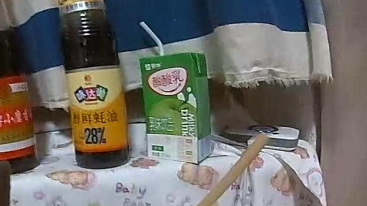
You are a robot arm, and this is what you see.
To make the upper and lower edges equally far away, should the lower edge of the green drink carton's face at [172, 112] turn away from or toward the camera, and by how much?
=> Turn it toward the camera by 7 degrees
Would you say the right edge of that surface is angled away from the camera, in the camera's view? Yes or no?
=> No
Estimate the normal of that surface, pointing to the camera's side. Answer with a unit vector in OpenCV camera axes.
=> x=-0.44, y=0.08, z=-0.90
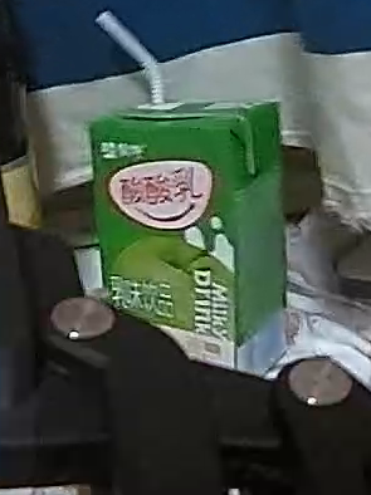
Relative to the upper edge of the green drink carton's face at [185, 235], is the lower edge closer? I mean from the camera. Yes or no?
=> No
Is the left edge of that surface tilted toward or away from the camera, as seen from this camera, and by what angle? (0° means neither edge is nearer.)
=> Away by 36 degrees
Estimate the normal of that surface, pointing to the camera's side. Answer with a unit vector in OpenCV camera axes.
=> x=-0.55, y=0.32, z=-0.77
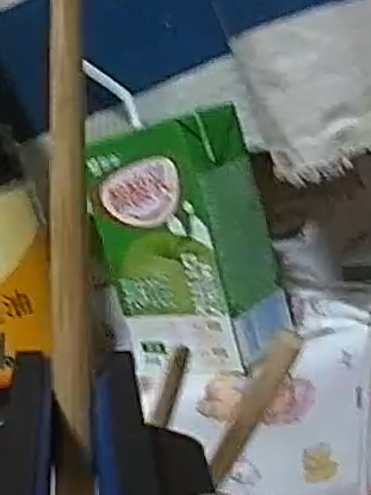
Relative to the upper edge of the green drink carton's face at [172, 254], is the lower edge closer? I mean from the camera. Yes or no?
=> No
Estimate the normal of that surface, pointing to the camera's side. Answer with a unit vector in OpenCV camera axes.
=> x=-0.62, y=0.28, z=-0.73
